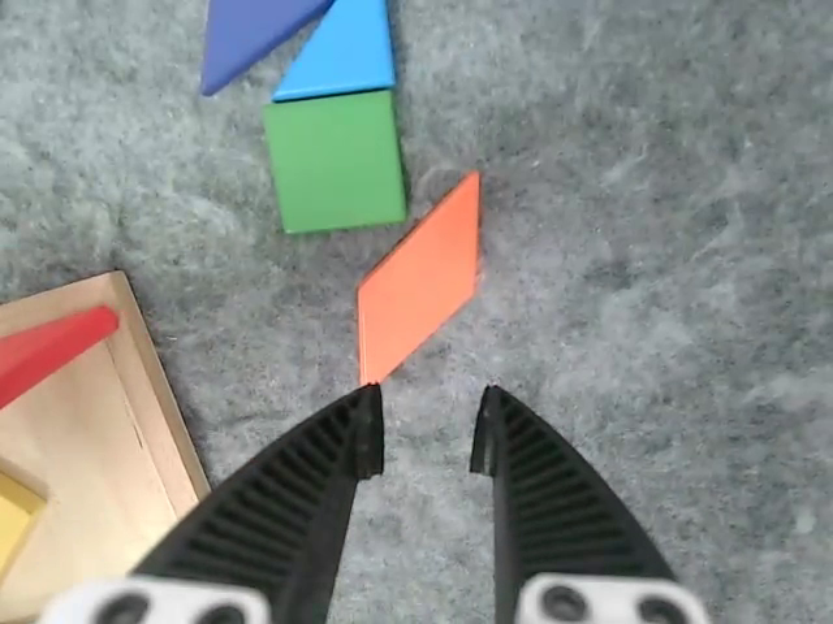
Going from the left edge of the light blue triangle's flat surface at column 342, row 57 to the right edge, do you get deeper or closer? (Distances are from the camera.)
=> closer
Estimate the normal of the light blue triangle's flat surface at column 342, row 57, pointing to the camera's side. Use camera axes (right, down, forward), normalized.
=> [-0.07, 0.25, -0.97]
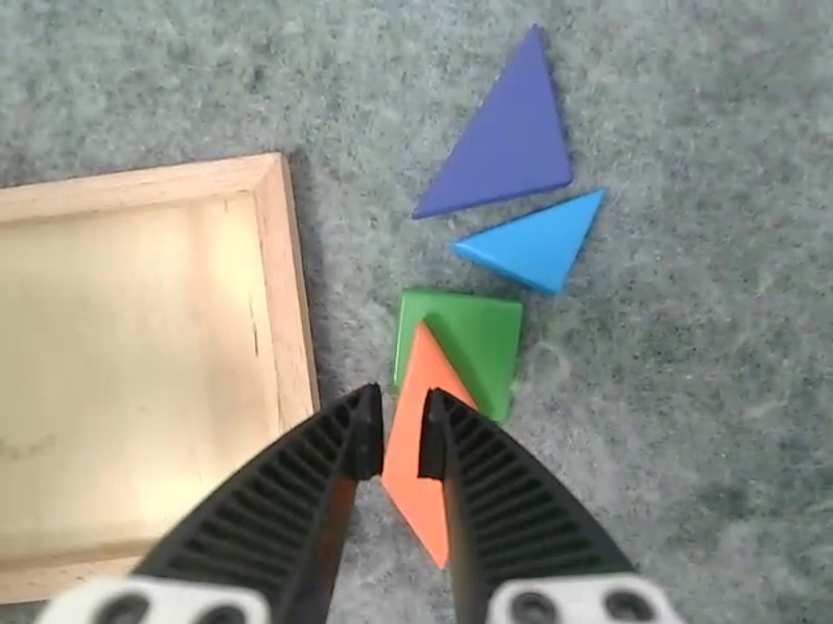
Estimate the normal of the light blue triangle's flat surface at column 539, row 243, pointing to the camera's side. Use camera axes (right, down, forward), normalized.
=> [-0.04, -0.03, -1.00]
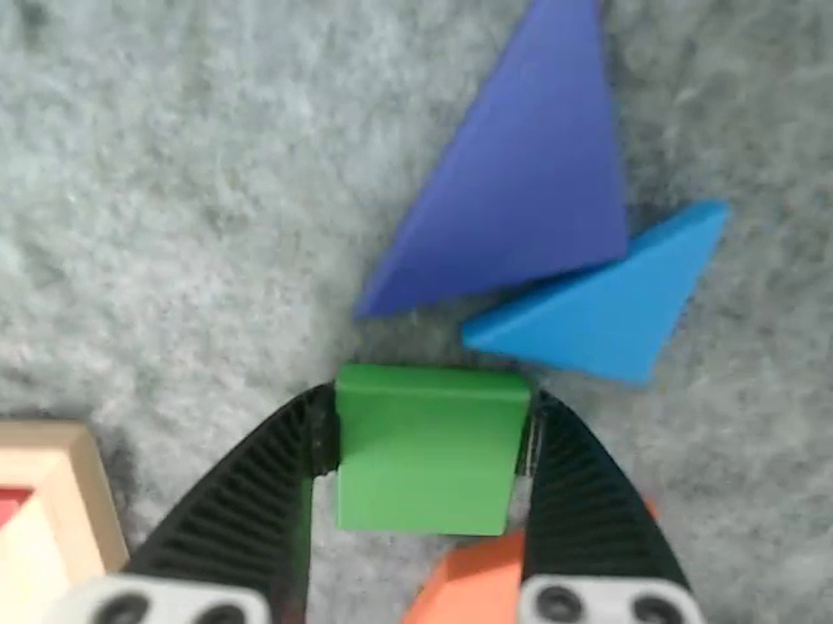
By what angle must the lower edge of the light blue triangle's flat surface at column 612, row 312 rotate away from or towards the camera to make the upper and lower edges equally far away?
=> turn it towards the camera by 28°
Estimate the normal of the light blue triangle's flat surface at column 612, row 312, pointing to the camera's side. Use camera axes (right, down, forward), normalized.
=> [-0.04, 0.45, -0.89]
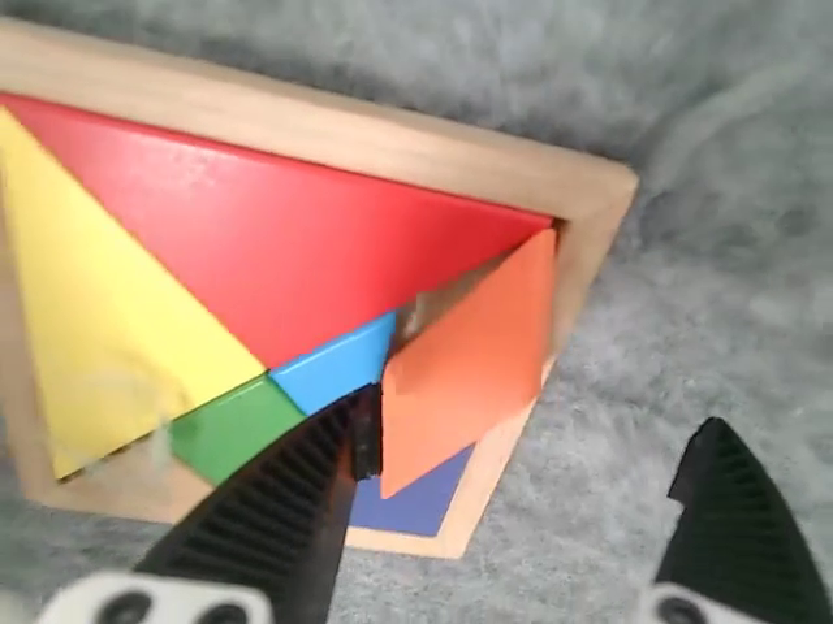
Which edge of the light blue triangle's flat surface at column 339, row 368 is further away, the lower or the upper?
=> the lower edge
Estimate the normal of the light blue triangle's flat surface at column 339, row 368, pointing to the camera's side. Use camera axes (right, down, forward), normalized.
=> [0.02, 0.58, -0.82]
